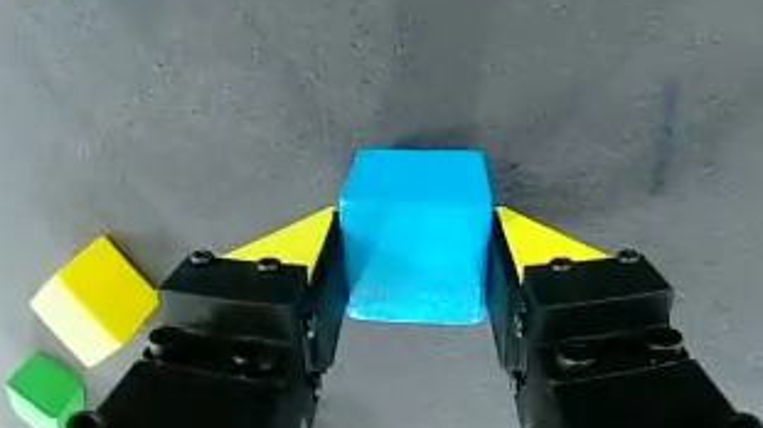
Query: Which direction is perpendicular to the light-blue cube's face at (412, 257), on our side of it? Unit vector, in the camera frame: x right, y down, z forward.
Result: x=-0.13, y=0.48, z=-0.87
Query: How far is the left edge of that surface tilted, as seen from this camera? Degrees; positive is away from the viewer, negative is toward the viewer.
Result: 5
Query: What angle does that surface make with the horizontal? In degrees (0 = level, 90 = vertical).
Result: 2°
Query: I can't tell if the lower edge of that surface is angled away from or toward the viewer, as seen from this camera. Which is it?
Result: away
